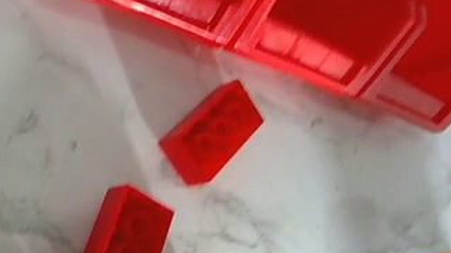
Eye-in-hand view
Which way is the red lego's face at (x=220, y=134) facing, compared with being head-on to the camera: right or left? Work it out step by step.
Normal (right, down, forward): (0.63, -0.26, -0.73)
Result: right

